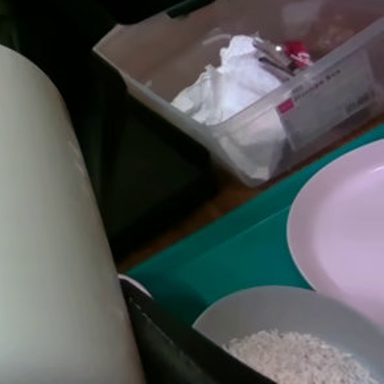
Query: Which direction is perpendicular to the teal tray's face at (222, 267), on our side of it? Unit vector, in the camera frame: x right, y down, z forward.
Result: (-0.33, -0.63, -0.70)
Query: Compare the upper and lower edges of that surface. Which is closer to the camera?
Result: lower
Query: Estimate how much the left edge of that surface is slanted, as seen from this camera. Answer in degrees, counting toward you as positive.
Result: -19
